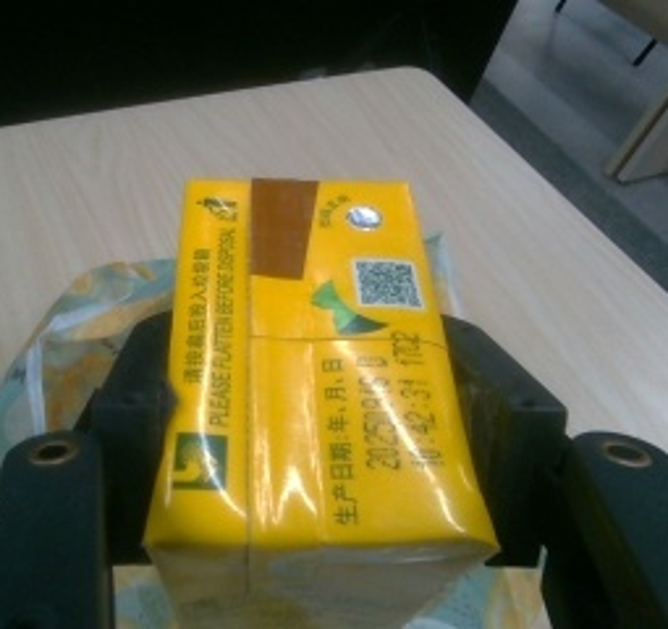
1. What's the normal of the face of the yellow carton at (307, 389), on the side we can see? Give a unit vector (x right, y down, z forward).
(0.11, -0.57, -0.81)
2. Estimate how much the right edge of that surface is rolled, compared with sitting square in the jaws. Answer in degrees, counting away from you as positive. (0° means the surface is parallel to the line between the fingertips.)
-1
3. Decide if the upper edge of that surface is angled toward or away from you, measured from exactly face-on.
Away from me.
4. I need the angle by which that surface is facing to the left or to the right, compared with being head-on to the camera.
To the right by 5°.
